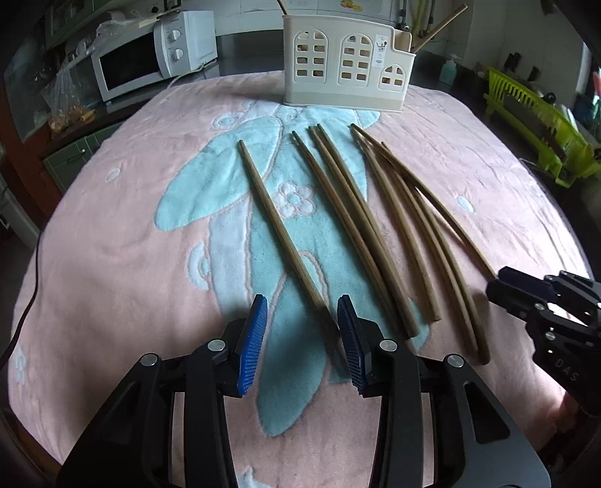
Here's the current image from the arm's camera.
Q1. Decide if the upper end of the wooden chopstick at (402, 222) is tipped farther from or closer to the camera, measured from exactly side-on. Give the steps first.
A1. Ends: upper (353, 128); lower (437, 321)
Axis, lower to upper (right, down, forward): [-0.10, -0.83, 0.55]
Result: farther

